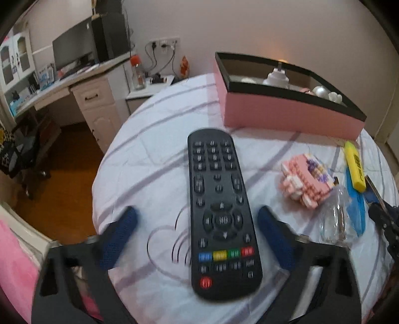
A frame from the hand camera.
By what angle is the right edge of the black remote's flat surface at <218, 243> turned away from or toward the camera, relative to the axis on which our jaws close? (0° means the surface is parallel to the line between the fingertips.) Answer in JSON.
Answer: {"direction": "toward", "degrees": 3}
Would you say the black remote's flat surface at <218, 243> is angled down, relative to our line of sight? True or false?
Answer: false
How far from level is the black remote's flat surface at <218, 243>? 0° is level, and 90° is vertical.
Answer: 4°
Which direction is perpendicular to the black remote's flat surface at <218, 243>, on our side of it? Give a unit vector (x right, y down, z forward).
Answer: x=-0.02, y=-0.71, z=-0.71
